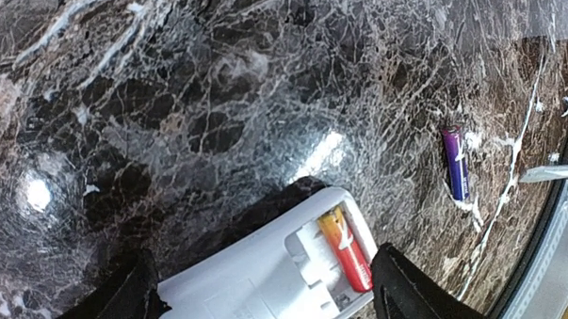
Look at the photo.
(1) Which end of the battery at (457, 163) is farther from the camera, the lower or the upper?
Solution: Lower
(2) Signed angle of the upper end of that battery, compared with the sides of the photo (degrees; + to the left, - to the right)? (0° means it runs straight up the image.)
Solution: 8
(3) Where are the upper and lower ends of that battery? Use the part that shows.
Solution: (451, 126) and (461, 201)
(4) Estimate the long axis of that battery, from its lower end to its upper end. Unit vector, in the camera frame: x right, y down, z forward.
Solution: [-0.32, -0.89, -0.32]
